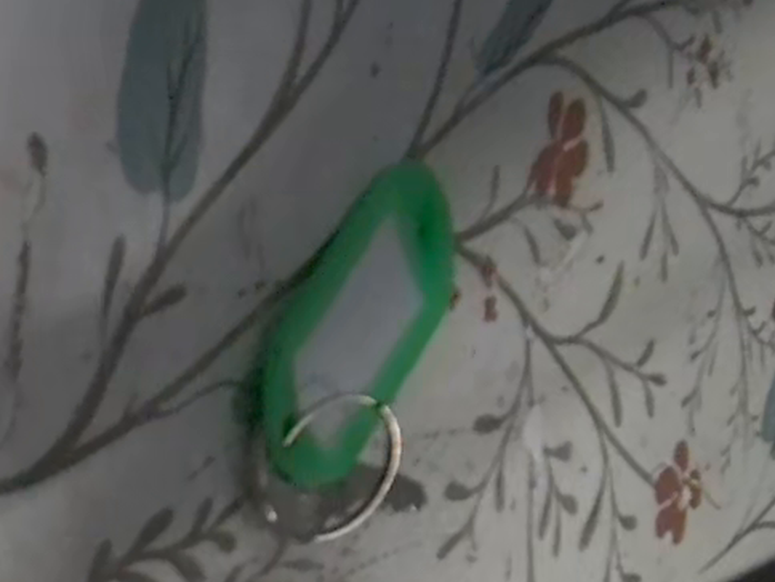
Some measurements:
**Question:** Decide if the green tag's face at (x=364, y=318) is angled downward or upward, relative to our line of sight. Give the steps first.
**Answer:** Normal (right, down, forward): (0.87, -0.11, -0.48)
Result: up

